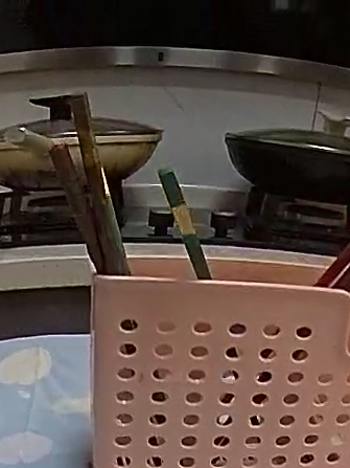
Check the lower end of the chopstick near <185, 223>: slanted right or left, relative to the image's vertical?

right

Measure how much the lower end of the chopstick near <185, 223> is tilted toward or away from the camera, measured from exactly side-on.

31° away from the camera

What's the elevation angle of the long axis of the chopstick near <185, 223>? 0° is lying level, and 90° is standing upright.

58°

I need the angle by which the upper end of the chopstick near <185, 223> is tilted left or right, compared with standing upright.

22° left

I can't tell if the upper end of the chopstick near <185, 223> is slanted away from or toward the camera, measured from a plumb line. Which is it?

toward the camera

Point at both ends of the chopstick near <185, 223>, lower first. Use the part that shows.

<205, 280> and <164, 167>

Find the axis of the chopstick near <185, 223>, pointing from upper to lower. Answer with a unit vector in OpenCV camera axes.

x=0.29, y=0.81, z=0.51

